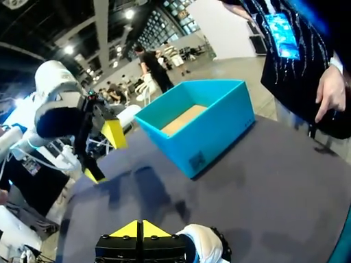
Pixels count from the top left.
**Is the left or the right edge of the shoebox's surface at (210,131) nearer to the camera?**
The left edge.

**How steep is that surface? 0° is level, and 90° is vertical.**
90°.

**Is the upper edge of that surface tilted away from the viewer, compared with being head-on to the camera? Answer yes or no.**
No.

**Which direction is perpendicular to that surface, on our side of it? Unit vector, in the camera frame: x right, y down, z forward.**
[0.46, 0.25, -0.85]

